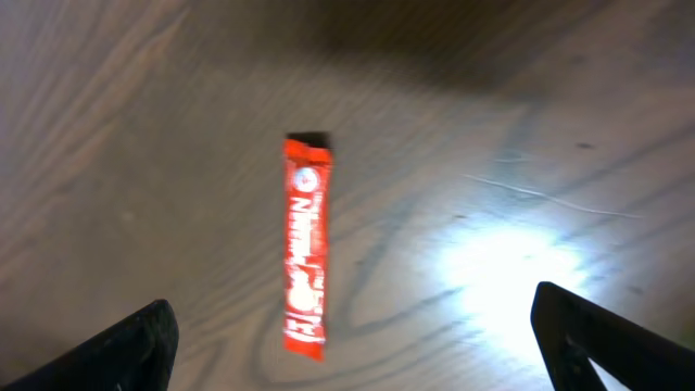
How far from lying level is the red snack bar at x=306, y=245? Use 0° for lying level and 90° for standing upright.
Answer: 1 degree
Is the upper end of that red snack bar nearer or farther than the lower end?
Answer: nearer
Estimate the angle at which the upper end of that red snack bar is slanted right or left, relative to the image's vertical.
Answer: 1 degree right
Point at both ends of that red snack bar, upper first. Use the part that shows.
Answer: x=309, y=140 and x=303, y=360
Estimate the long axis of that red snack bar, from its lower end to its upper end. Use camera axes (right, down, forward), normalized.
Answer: [0.06, -0.96, -0.29]
